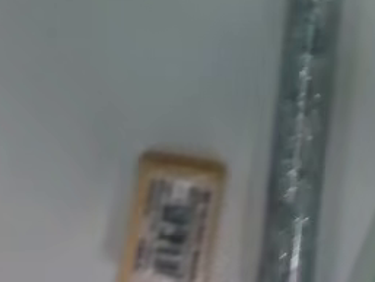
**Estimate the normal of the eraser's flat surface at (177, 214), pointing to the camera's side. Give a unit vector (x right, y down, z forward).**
x=-0.11, y=0.14, z=-0.98

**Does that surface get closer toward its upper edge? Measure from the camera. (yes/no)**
yes

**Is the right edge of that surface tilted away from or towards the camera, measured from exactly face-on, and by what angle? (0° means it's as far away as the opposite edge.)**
towards the camera by 7°

